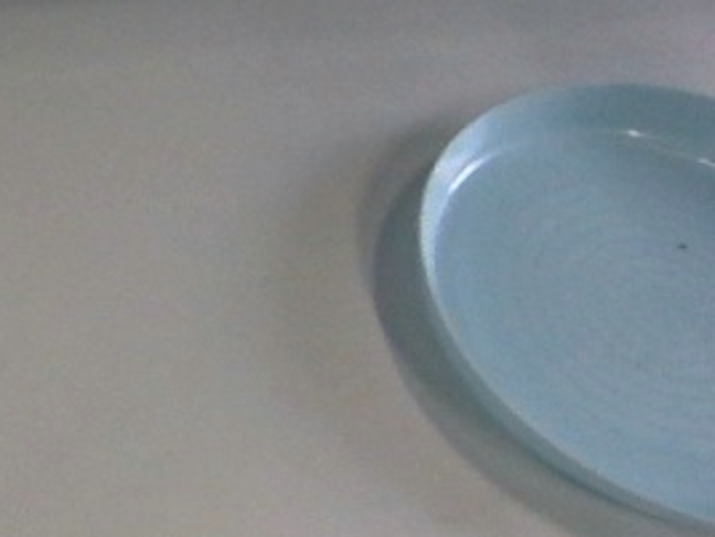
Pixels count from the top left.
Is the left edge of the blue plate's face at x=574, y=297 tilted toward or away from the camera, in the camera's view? Toward
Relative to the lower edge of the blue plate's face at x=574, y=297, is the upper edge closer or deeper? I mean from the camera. Deeper
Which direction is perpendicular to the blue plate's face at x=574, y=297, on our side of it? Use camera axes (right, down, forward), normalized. [0.34, -0.55, -0.76]
